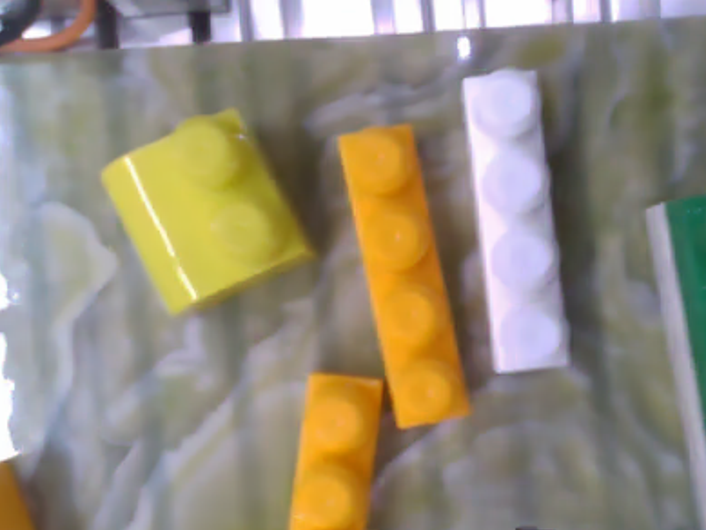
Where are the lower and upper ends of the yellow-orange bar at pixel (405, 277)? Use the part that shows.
(434, 422) and (374, 128)
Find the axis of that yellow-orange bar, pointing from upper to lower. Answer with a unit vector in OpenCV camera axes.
x=0.20, y=0.98, z=-0.04
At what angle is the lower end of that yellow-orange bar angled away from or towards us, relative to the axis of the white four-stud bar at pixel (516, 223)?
Away from us by 2 deg
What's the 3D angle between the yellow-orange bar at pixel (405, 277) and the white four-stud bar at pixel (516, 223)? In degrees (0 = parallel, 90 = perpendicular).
4 deg
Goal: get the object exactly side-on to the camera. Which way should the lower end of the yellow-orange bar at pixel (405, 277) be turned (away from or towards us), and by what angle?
Turn it away from us by 1 deg
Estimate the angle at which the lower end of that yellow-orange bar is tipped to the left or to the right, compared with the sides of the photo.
To the right by 12 deg
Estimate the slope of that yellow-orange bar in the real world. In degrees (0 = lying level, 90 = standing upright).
1 deg
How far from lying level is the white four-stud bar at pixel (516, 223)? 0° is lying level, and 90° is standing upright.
1 deg
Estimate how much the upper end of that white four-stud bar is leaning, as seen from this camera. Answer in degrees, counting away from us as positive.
6
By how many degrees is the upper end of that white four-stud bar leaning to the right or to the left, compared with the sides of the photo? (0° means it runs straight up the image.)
To the left by 8 deg
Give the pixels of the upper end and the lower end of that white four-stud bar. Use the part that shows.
(496, 71) and (535, 369)
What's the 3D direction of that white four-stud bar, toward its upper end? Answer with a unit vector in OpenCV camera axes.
x=-0.13, y=-0.99, z=0.07
